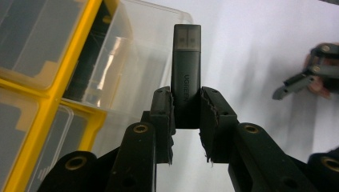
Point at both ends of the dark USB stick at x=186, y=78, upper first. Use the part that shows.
x=187, y=24 and x=186, y=128
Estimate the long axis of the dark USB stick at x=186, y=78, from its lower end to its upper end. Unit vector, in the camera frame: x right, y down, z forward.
(0.01, -1.00, -0.06)
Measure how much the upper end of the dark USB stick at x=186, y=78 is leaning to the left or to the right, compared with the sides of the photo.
to the right by 1°
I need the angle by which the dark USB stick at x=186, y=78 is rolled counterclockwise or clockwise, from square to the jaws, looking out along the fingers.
0°
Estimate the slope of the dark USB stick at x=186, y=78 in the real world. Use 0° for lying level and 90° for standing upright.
17°
